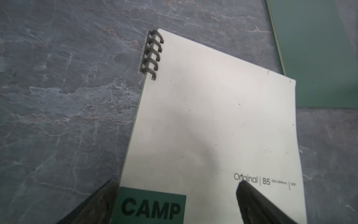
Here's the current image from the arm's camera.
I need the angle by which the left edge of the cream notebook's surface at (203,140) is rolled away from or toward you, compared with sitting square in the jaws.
15 degrees toward me

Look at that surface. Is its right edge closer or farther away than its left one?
Farther away

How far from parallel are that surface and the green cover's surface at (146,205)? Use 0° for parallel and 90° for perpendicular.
4 degrees

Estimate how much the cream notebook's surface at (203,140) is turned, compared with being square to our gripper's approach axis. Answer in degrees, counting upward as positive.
40

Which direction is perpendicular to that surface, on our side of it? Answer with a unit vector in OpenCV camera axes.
(0.26, -0.23, -0.94)

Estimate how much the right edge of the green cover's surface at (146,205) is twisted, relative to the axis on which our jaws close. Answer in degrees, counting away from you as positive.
11

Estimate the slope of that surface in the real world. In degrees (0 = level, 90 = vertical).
5 degrees

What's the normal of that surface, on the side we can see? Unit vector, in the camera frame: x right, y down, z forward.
(0.20, -0.29, -0.94)

